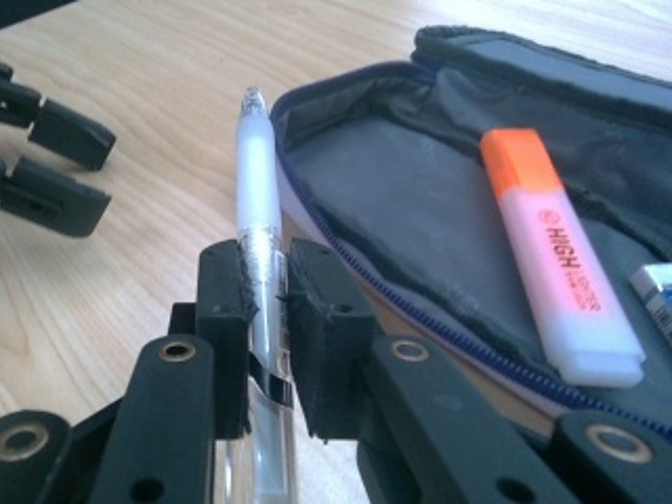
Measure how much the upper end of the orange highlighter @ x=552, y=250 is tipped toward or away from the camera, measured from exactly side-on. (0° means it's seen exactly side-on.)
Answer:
away from the camera by 36°
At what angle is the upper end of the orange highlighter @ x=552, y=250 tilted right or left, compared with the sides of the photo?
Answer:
left by 22°
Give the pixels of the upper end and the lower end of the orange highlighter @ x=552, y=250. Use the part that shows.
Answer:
x=501, y=126 and x=608, y=389
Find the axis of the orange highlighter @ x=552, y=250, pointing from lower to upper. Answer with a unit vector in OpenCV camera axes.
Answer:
x=-0.03, y=-0.79, z=0.61
